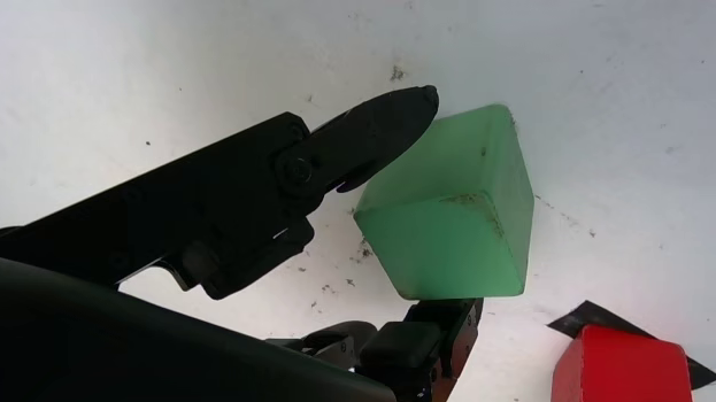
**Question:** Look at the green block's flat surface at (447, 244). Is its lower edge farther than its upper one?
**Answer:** Yes

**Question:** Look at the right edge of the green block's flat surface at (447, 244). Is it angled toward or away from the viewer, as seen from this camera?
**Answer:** Toward

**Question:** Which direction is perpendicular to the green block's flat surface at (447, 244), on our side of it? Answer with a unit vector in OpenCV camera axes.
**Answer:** (-0.33, 0.62, -0.72)

